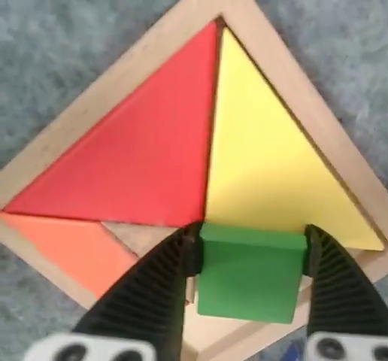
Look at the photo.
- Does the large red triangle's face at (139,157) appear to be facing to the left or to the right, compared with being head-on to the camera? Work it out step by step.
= Normal (right, down, forward): x=-0.13, y=0.36, z=-0.92
Result: left
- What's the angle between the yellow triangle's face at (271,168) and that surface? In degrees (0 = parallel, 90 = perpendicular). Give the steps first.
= Normal (right, down, forward): x=-0.11, y=0.38, z=-0.92
Other normal: x=-0.13, y=0.36, z=-0.92
Result: 2°
